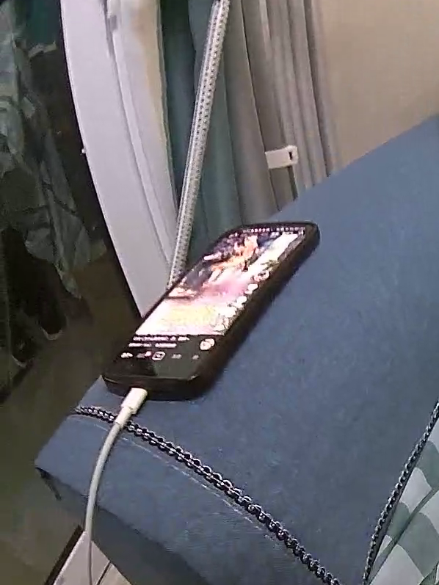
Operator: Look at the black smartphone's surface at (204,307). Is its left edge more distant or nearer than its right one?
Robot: more distant
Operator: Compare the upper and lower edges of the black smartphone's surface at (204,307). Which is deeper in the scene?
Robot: the upper edge
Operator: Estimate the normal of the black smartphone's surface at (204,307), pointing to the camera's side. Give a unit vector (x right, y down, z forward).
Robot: x=-0.29, y=-0.84, z=-0.47
